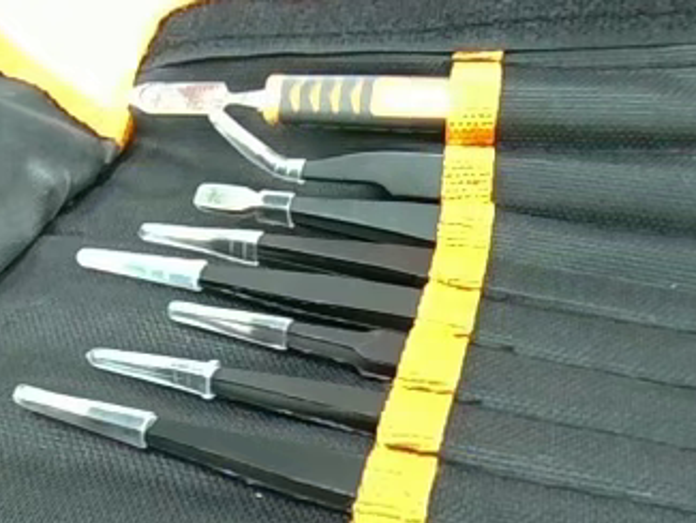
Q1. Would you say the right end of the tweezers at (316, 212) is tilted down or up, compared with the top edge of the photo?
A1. down

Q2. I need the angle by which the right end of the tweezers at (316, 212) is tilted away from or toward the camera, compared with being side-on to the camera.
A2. 16 degrees toward

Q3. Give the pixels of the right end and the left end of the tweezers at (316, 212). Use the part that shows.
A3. (437, 230) and (195, 195)

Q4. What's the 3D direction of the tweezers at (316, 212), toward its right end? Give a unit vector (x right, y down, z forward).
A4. (0.96, 0.16, -0.22)

